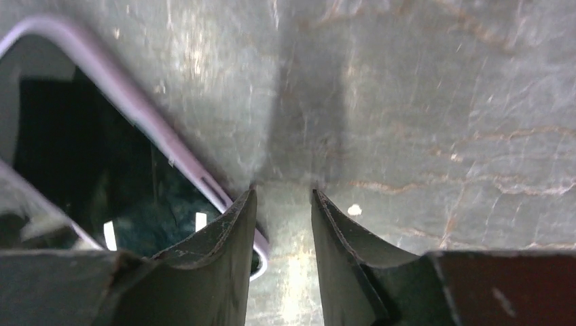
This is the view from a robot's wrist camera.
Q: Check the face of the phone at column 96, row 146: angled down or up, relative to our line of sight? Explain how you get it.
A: Normal (right, down, forward): x=0.01, y=0.40, z=-0.92
Result: down
